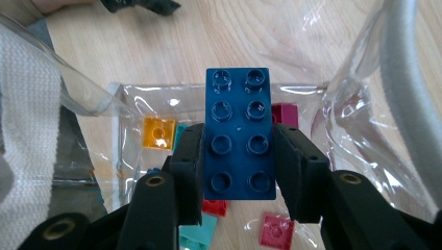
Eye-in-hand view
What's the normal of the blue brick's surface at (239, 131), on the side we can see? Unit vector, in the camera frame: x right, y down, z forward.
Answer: [-0.06, -0.26, -0.97]
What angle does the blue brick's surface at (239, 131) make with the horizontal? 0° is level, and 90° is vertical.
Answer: 10 deg
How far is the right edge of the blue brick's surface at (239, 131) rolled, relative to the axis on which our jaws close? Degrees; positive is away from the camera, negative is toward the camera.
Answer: -4
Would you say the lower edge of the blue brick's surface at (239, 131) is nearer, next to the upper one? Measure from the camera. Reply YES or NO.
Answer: YES
